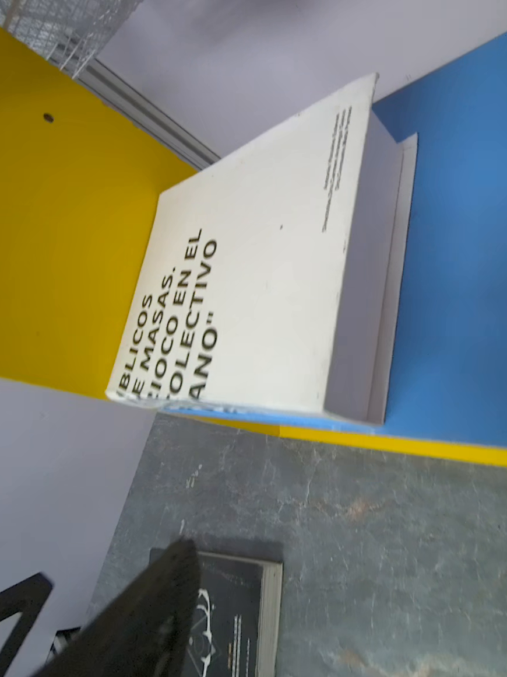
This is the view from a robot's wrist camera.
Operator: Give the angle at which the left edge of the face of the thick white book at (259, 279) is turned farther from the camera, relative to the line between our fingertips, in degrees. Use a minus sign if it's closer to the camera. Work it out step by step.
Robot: Normal (right, down, forward): [-0.77, -0.29, -0.56]
Line between the fingertips: [0.97, 0.00, -0.24]
Result: 38
